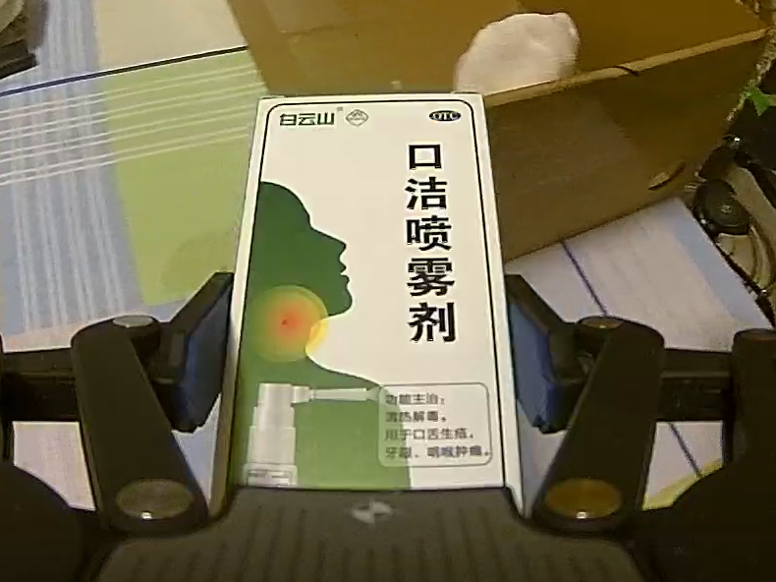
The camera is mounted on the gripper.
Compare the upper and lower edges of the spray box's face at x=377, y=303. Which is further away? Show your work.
Normal (right, down, forward): (-0.03, -0.48, -0.88)
Result: upper
